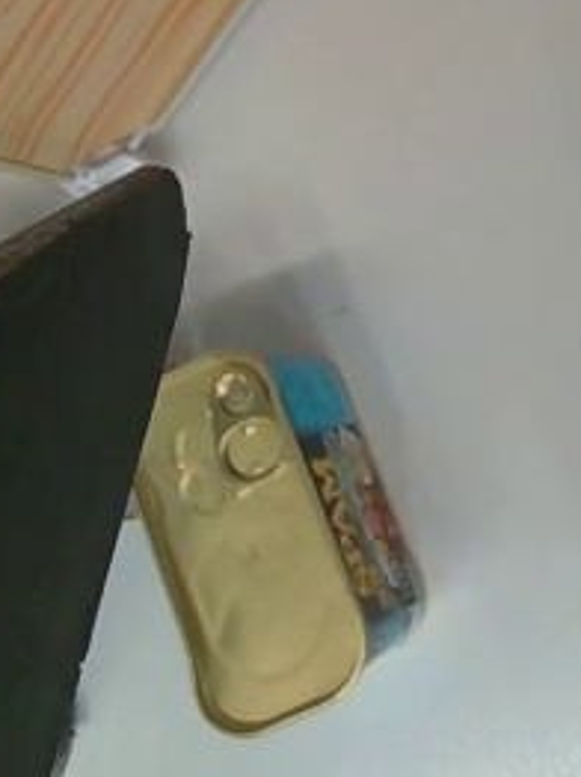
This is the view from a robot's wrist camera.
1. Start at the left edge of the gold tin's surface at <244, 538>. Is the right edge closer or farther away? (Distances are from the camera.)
closer
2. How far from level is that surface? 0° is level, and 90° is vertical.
1°
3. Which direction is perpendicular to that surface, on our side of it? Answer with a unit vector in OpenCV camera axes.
x=-0.47, y=0.07, z=-0.88
